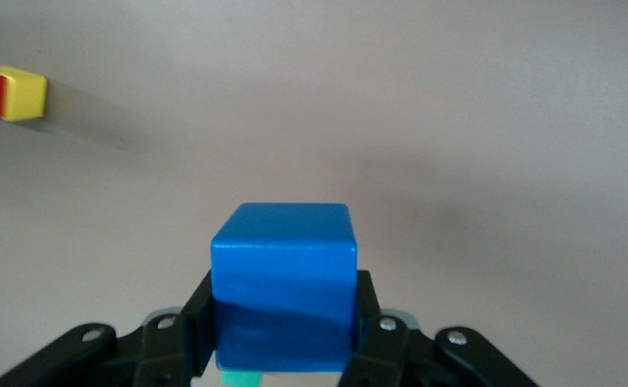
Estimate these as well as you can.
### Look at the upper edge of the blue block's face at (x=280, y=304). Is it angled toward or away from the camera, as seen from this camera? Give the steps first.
Normal (right, down, forward): (-0.05, 0.16, -0.99)
Result: toward the camera

